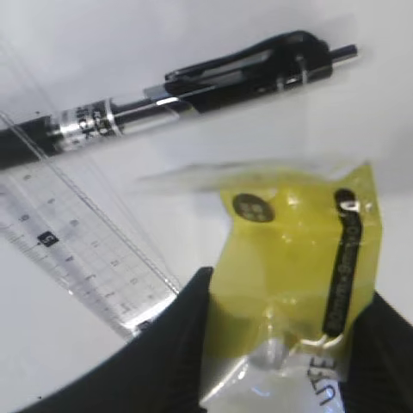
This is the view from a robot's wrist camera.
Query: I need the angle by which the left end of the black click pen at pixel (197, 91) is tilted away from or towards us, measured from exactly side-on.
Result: 7 degrees away from us.
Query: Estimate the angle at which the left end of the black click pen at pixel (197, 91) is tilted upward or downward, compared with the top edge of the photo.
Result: 19 degrees downward.
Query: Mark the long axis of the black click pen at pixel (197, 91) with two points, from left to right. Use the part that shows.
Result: (27, 147) and (353, 37)
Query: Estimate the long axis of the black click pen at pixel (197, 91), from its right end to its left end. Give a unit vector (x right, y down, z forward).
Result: [-0.93, 0.32, 0.18]
